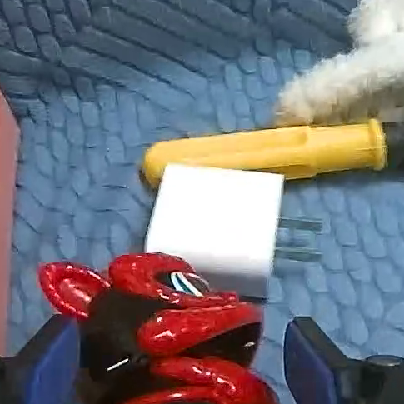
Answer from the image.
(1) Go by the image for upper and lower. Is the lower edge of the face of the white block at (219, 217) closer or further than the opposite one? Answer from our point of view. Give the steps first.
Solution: Normal (right, down, forward): x=-0.04, y=-0.51, z=-0.86
Result: closer
